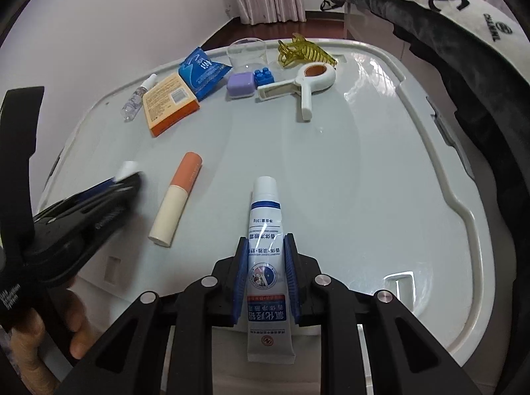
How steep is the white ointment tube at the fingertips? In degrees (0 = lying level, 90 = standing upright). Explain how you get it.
Ends: upper x=262, y=176; lower x=271, y=365
Axis, lower to upper (right, down, forward): (-0.04, -0.84, 0.53)
Up: (-0.16, -0.46, -0.88)
Result: 4°
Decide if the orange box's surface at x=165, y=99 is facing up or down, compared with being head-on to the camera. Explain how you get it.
Normal (right, down, forward): (-0.17, -0.37, -0.91)
Result: Up
